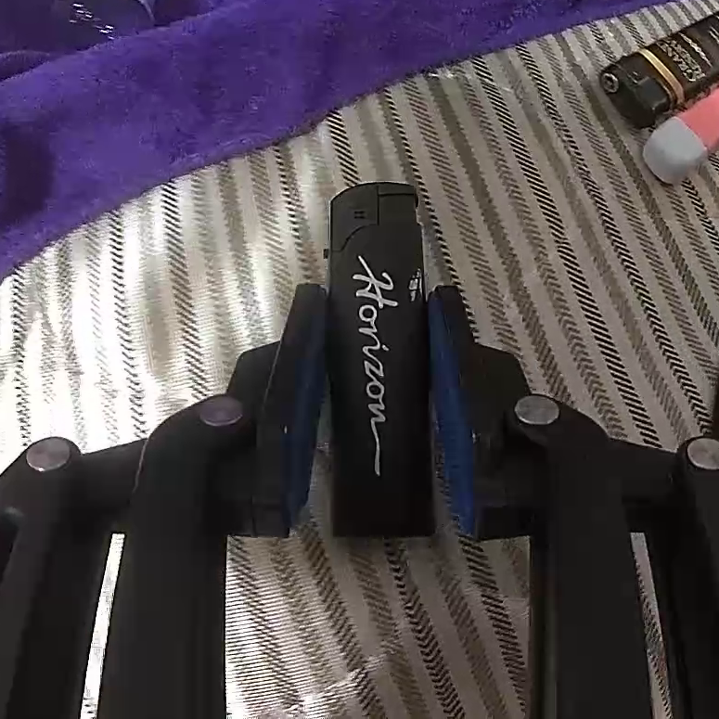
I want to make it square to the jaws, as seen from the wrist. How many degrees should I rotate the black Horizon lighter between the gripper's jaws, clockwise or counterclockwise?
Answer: turn it 3 degrees clockwise
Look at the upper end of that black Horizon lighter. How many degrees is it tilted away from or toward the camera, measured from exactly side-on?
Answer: 7 degrees away
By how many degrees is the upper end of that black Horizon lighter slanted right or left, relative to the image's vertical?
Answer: 3 degrees left
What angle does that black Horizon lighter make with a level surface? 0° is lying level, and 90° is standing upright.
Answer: 5 degrees
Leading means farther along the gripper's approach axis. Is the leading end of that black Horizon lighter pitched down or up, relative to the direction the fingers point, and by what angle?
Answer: 48 degrees up
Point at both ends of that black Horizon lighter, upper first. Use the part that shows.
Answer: (371, 183) and (388, 537)
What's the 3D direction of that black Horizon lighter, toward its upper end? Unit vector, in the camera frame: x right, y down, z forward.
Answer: (-0.04, -0.99, 0.12)
